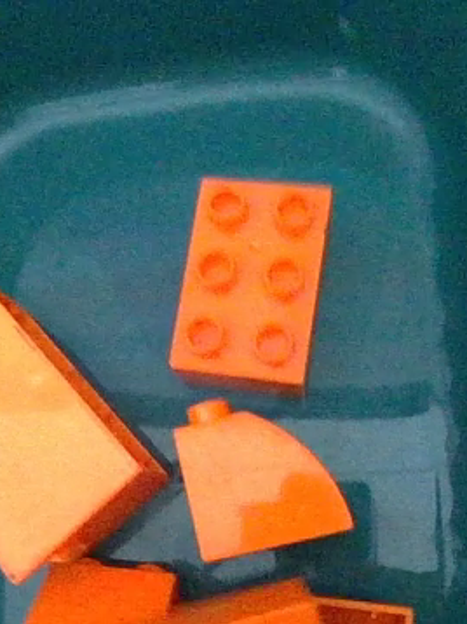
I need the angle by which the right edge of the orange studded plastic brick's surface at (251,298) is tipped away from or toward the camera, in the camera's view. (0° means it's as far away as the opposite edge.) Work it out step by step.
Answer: Normal (right, down, forward): x=-0.12, y=-0.31, z=-0.94
Result: 6 degrees toward the camera
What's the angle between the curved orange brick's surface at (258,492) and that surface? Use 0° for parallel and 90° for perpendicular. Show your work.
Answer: Normal (right, down, forward): x=-0.08, y=-0.33, z=-0.94
Other normal: x=-0.12, y=-0.31, z=-0.94
Result: 3 degrees
